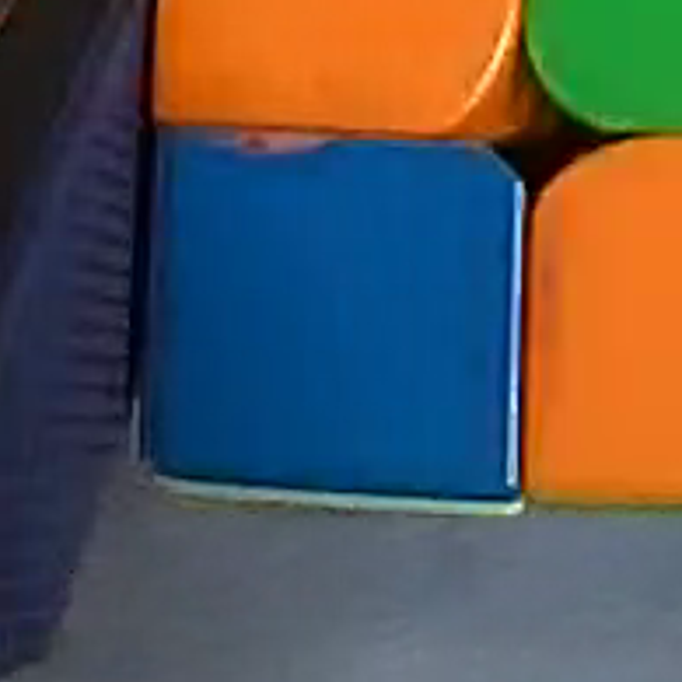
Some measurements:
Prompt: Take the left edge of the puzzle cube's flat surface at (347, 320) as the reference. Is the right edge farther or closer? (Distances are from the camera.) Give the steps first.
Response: Normal (right, down, forward): (-0.14, -0.05, -0.99)
Result: closer

